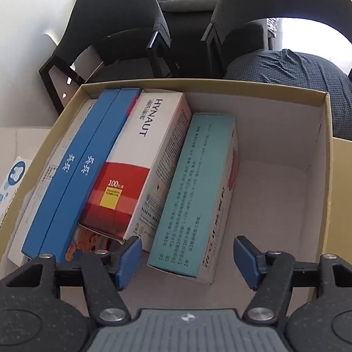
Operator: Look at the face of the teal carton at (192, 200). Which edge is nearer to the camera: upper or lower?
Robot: Lower
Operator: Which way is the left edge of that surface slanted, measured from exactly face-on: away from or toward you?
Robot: Away
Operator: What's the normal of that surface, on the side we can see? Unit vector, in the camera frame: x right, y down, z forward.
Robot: [-0.29, -0.47, -0.84]
